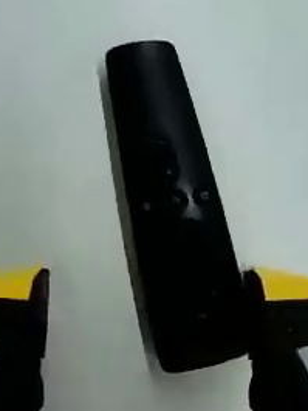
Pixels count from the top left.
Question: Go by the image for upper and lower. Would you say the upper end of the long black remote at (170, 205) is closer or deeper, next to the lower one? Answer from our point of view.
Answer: deeper

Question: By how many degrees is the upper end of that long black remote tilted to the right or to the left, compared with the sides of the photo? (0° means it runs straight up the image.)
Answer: 13° left

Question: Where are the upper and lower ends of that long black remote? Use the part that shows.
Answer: (132, 42) and (206, 366)

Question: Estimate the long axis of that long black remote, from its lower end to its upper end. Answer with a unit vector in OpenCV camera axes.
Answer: x=-0.20, y=-0.95, z=0.24

